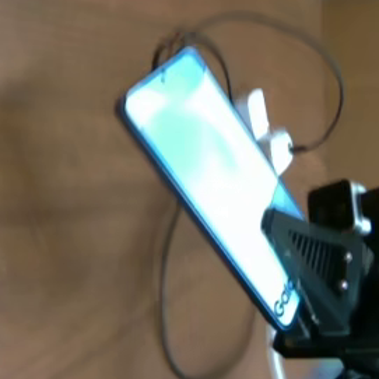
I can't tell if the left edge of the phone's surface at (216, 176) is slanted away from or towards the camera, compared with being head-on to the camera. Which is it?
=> towards
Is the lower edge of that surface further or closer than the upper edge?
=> closer
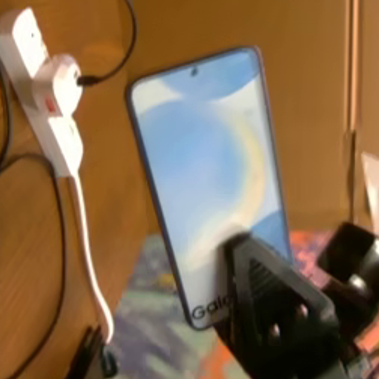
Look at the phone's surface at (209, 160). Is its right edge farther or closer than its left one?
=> farther
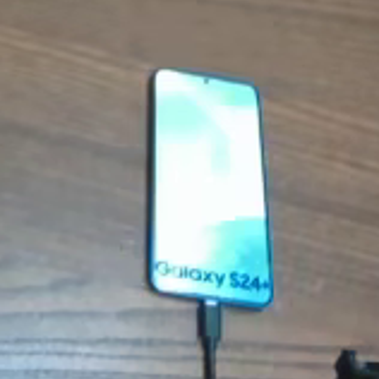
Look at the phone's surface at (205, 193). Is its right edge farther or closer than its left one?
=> farther
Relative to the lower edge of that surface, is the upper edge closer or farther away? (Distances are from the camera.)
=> farther away
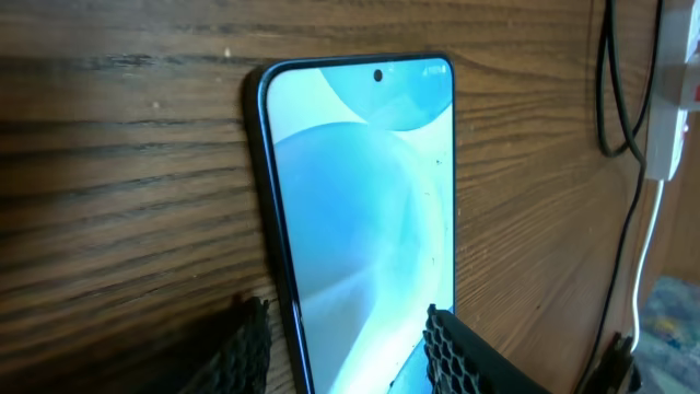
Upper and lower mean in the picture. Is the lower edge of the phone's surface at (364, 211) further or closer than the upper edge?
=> further
